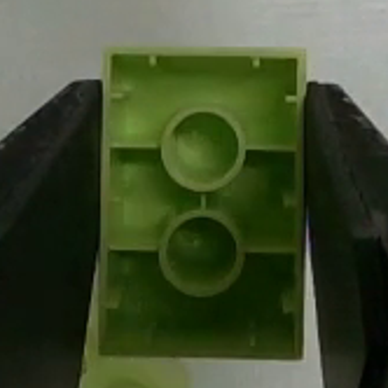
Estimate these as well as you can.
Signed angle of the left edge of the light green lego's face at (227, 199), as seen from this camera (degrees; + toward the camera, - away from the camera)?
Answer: -4
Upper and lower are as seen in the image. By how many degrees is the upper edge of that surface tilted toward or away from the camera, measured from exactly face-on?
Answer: Toward the camera by 1 deg.
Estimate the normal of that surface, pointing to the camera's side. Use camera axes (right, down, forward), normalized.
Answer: [-0.10, 0.01, -0.99]
